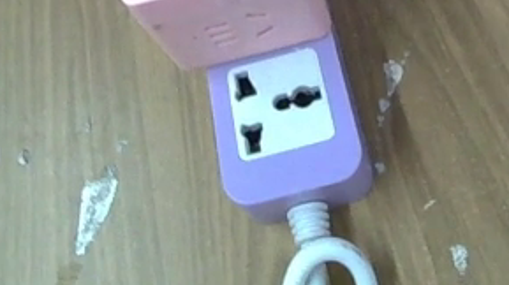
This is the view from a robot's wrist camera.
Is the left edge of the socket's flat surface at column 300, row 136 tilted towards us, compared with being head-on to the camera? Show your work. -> Normal (right, down, forward): x=-0.23, y=-0.27, z=-0.93
Result: No.
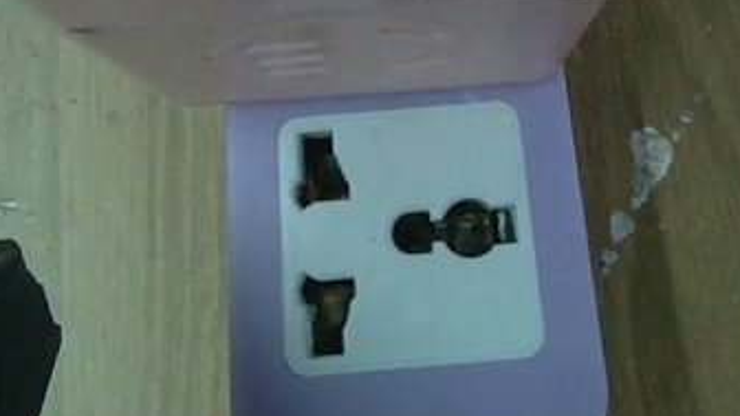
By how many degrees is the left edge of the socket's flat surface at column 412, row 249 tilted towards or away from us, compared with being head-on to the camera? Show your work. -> Normal (right, down, forward): x=-0.06, y=-0.08, z=-0.99
Result: 1 degree away.
